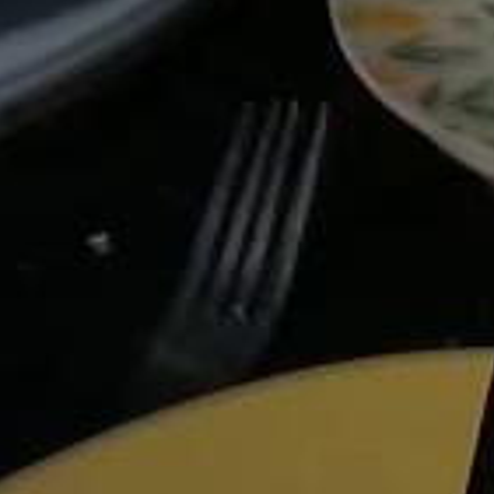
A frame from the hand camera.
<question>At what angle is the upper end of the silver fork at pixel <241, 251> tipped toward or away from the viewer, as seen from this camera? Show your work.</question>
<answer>Ends: upper <296, 97>; lower <182, 417>
Axis, lower to upper (right, down, forward): [0.19, -0.61, 0.77]
Result: 51 degrees away</answer>
